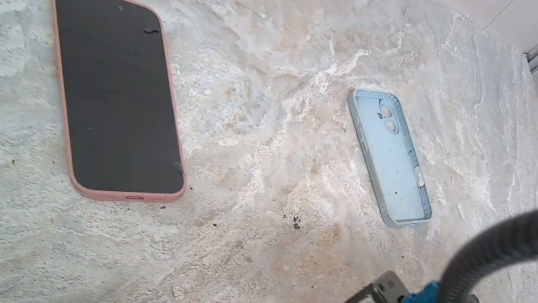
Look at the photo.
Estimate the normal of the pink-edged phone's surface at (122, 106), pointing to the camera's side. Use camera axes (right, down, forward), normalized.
x=0.43, y=-0.55, z=-0.72

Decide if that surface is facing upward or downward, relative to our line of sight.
up

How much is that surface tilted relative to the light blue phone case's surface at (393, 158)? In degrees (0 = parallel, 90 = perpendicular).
1 degree

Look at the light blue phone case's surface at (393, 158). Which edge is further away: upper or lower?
upper

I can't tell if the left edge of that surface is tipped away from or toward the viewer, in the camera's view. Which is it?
toward

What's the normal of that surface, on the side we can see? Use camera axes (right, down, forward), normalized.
x=0.42, y=-0.56, z=-0.72

